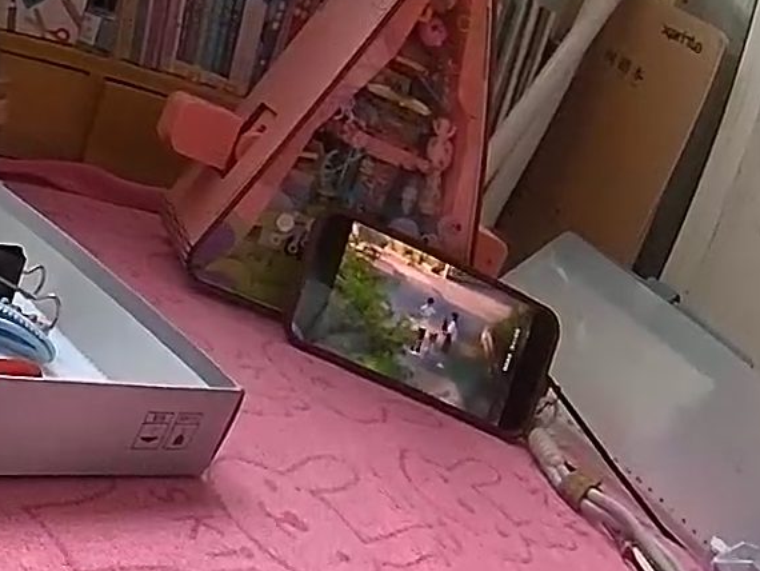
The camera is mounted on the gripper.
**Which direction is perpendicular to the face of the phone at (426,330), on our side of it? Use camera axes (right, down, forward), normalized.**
[0.35, -0.01, -0.94]

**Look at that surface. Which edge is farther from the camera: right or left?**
the right edge

